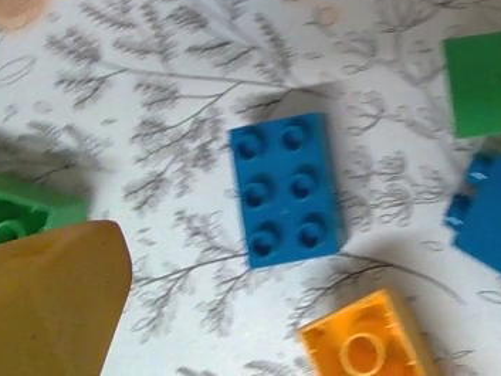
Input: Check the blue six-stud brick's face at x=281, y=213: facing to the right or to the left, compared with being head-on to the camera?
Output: left
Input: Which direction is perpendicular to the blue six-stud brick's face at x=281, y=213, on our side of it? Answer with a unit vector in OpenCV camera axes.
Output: (-0.31, 0.11, -0.94)
